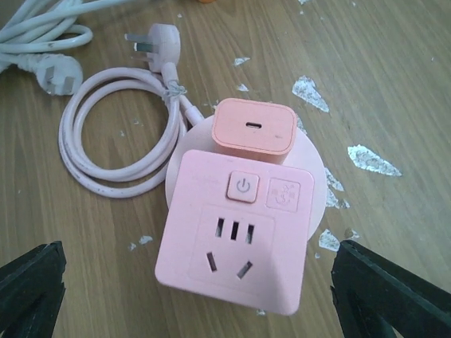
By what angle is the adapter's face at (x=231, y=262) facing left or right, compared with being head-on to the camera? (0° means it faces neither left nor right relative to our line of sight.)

0 degrees

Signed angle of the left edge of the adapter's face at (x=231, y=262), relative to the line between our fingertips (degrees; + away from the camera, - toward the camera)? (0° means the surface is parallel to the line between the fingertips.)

6

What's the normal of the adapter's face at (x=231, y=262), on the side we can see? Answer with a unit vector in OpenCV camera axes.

(-0.02, -0.21, -0.98)

